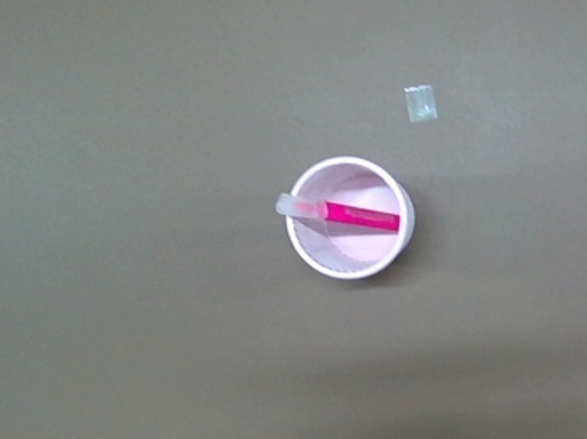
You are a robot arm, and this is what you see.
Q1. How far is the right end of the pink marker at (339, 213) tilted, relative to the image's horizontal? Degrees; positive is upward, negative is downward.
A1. -9

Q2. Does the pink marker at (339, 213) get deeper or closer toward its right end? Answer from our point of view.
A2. deeper

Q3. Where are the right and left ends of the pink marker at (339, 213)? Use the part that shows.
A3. (399, 222) and (276, 204)

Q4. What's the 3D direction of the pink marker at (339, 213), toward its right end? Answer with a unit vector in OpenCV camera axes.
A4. (0.88, 0.11, 0.47)

